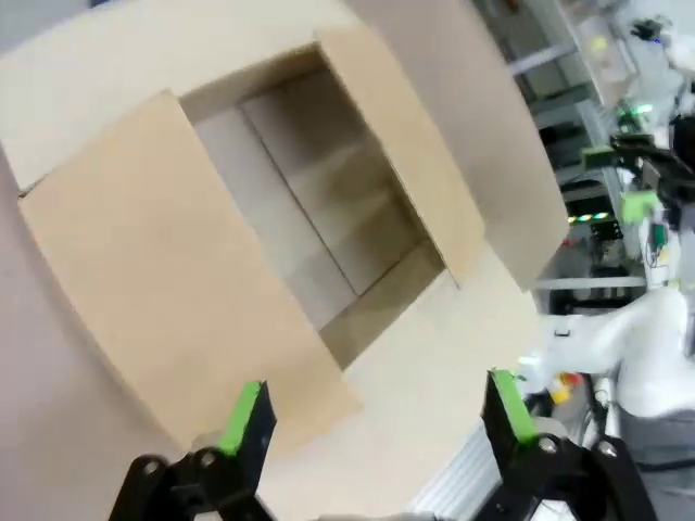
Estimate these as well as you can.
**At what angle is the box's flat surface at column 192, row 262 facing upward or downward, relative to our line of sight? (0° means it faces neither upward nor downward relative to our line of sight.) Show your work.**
Normal (right, down, forward): (0.42, 0.00, -0.91)
Result: 0°.

